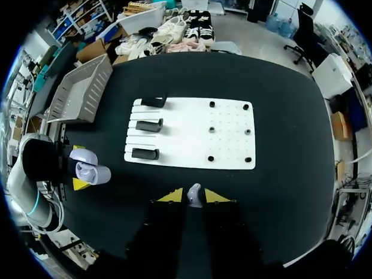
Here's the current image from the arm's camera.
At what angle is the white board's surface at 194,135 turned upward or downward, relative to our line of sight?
14 degrees up
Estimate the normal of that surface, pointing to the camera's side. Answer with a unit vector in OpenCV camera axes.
(-0.12, -0.20, -0.97)
